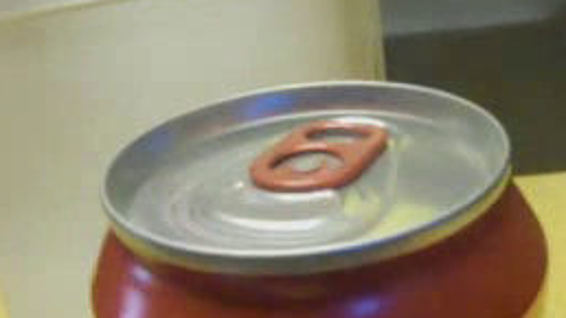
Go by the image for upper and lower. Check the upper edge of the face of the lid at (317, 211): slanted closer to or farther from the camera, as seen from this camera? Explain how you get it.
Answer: Normal (right, down, forward): (-0.14, -0.86, -0.49)
Result: farther from the camera
